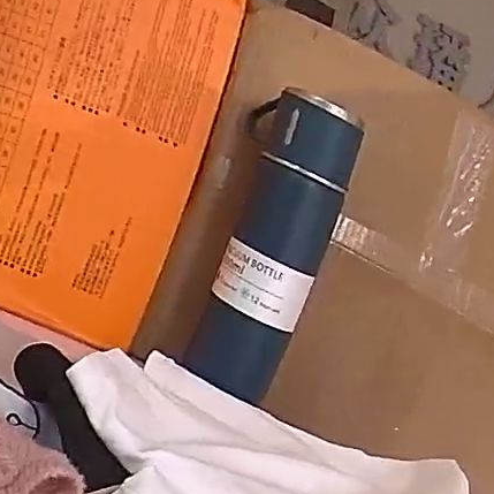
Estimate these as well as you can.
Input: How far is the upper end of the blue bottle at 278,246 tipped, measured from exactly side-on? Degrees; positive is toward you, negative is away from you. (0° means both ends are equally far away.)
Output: 4
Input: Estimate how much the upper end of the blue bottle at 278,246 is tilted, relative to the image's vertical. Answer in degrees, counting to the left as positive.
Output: -21
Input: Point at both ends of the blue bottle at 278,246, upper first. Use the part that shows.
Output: 328,100 and 216,387
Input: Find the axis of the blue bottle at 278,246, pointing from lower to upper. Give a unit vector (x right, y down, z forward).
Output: x=0.40, y=-0.91, z=-0.08
